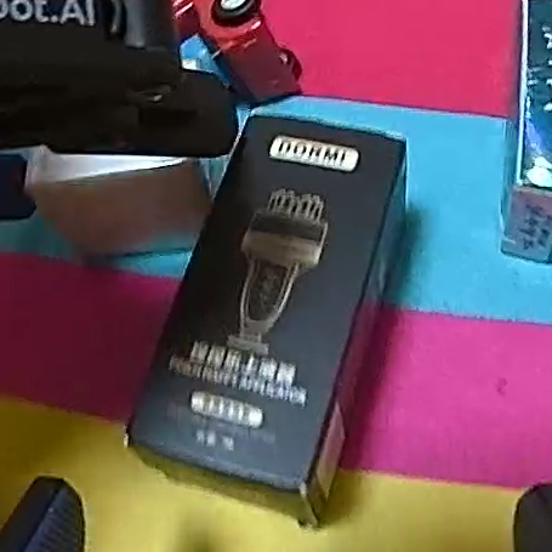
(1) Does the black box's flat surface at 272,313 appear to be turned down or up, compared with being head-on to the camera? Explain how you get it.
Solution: Normal (right, down, forward): (-0.13, -0.44, -0.89)
Result: up
